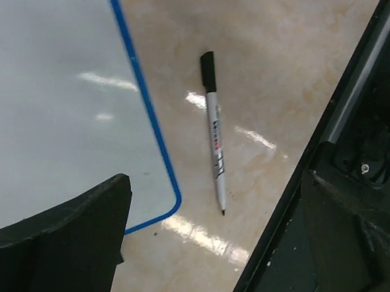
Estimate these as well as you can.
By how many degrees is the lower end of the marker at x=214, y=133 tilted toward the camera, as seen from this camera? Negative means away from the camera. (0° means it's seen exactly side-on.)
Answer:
2
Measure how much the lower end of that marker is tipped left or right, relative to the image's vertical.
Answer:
6 degrees right
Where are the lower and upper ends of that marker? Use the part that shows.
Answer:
x=223, y=214 and x=206, y=52
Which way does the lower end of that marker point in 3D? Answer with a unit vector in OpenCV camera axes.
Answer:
x=0.11, y=0.99, z=0.00
